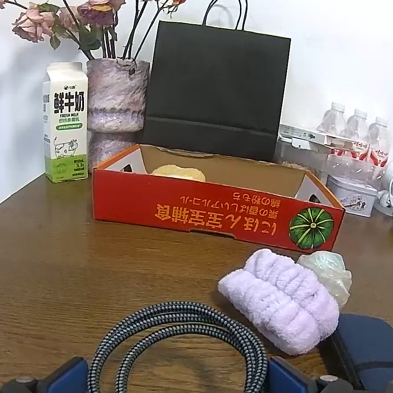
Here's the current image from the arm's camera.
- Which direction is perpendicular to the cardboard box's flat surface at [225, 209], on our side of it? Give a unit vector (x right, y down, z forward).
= x=-0.10, y=0.33, z=-0.94
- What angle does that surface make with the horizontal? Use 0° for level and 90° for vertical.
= 88 degrees.
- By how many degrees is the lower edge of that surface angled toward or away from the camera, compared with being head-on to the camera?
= 21 degrees away.
